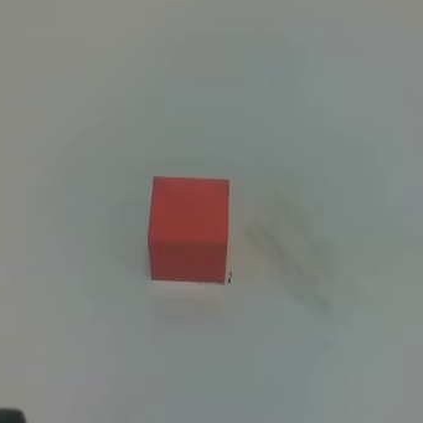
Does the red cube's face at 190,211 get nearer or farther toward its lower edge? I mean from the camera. Nearer
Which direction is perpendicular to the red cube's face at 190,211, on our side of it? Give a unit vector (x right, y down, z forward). x=0.02, y=-0.51, z=-0.86
